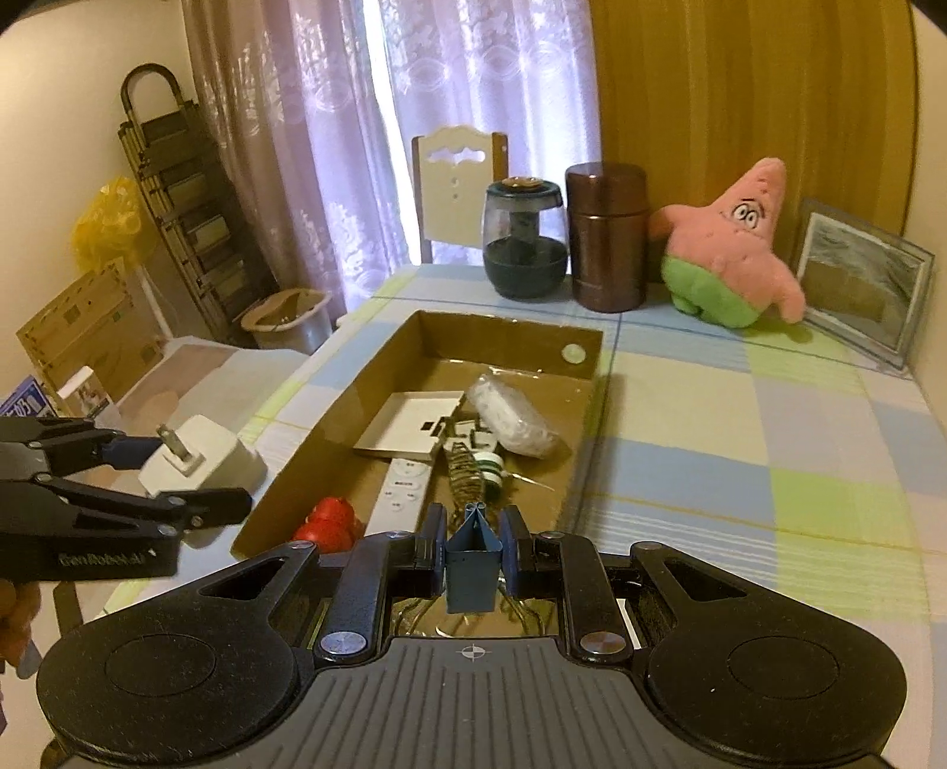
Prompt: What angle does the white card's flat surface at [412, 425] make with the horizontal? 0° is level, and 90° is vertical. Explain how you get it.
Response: Normal (right, down, forward): (-0.27, -0.78, -0.56)
Up: (-0.12, -0.78, -0.62)
Result: 9°

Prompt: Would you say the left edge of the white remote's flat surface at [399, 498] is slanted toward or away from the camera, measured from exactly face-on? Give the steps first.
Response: Normal (right, down, forward): (-0.10, -0.83, -0.55)
Result: away

